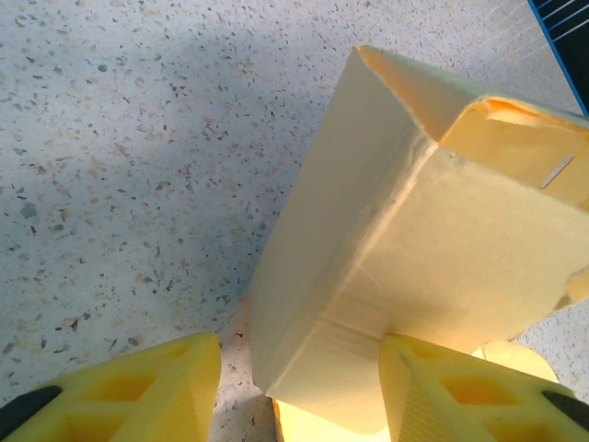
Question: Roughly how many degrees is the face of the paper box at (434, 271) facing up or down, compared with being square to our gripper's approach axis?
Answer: Down by 8 deg

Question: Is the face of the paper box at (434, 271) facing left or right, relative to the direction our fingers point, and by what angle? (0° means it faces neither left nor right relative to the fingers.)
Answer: Left by 1 deg

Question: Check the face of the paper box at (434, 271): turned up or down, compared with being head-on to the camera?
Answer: Down

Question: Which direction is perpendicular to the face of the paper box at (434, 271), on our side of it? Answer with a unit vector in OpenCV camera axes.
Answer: x=-0.04, y=0.57, z=-0.82

